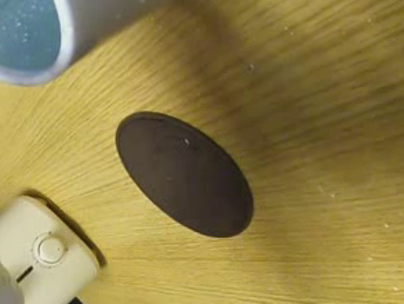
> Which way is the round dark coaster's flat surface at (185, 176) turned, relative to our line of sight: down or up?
down
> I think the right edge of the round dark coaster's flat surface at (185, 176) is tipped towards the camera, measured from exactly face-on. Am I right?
yes
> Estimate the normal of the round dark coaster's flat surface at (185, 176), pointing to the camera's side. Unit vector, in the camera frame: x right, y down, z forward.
[-0.53, 0.61, -0.59]
